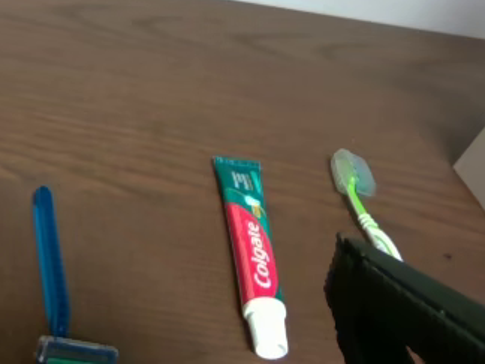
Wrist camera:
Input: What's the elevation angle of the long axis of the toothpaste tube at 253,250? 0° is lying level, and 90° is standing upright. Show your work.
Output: Ends: upper 237,154; lower 271,358
Axis, lower to upper (right, down, forward): x=-0.10, y=-0.72, z=0.69
Up: x=0.33, y=-0.69, z=-0.65
Result: 1 degree
